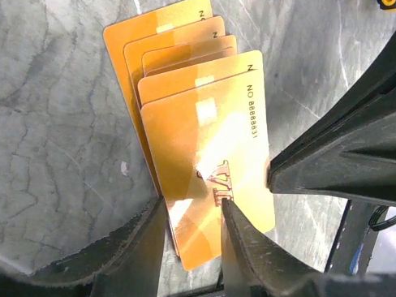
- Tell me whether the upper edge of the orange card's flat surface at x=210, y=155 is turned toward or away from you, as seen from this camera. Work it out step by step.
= Normal (right, down, forward): (0.45, 0.30, -0.84)
Result: Toward me.
